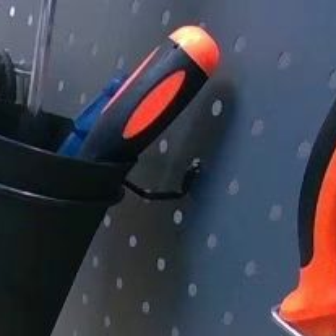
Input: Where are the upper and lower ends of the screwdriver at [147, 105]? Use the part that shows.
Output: [209, 35] and [92, 168]
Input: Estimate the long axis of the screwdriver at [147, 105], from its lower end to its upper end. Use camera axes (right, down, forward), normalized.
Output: [0.69, -0.73, -0.03]
